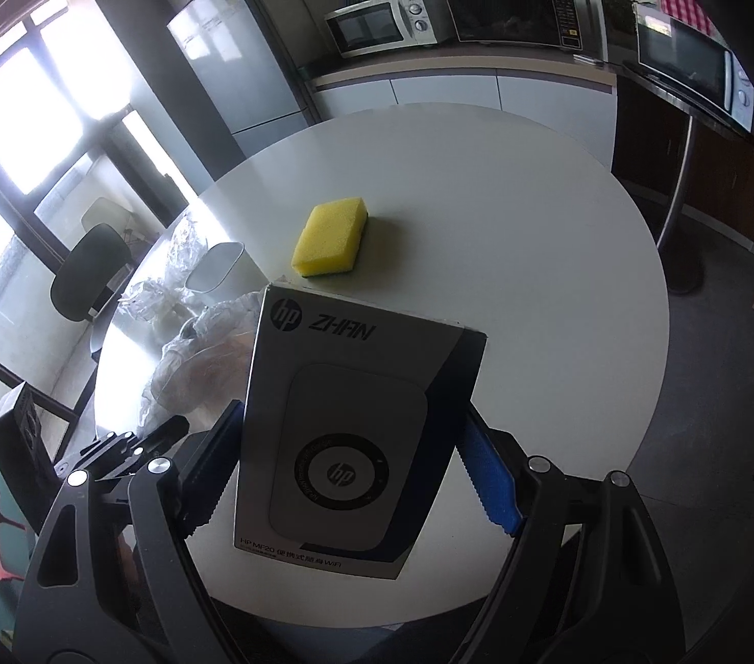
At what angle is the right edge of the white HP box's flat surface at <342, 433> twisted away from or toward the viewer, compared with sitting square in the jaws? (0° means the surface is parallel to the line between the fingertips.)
0 degrees
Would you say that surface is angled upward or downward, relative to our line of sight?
down
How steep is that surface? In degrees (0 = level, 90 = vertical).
43 degrees
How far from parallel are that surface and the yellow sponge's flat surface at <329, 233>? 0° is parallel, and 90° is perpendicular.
40 degrees
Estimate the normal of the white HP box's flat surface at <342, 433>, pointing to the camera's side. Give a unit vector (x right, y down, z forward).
x=0.08, y=0.08, z=-0.99
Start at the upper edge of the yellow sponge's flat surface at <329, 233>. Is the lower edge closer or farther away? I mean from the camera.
closer
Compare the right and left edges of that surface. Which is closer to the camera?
right
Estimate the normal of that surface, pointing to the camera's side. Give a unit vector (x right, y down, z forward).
x=-0.23, y=-0.51, z=-0.83
